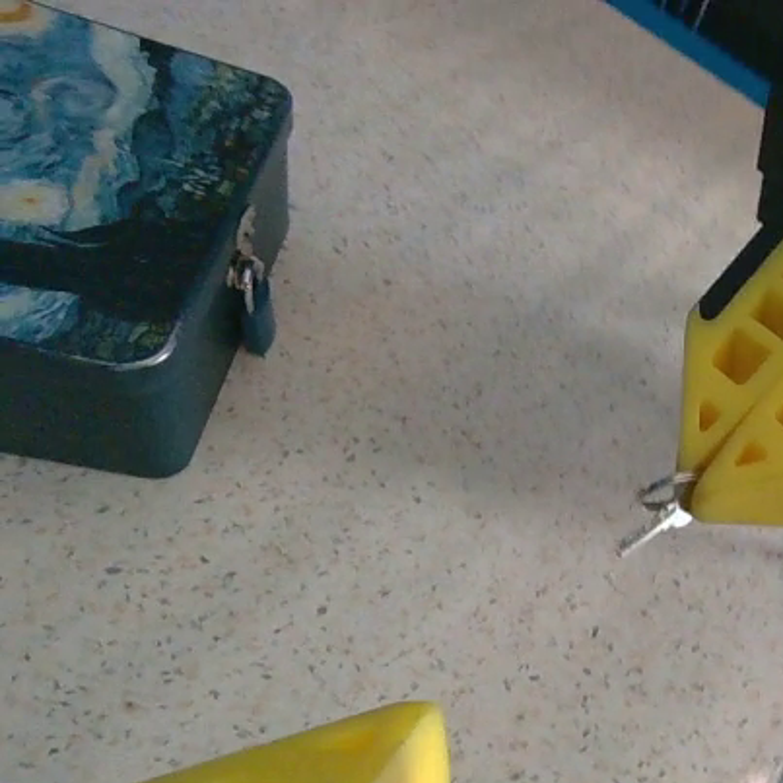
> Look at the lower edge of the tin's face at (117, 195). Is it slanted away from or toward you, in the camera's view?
toward me
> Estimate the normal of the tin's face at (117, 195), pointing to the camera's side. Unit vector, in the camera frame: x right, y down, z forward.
x=0.10, y=-0.60, z=-0.79
